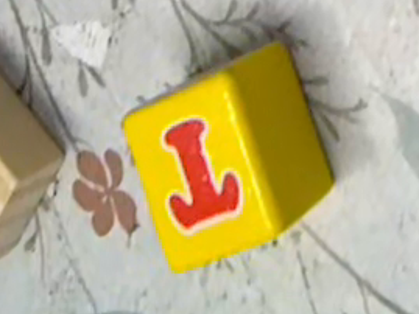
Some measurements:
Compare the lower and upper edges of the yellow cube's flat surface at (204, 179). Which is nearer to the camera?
Upper
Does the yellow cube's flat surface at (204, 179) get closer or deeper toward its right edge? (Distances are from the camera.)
Closer
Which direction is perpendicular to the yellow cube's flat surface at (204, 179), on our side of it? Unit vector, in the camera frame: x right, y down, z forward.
x=-0.60, y=0.35, z=-0.72
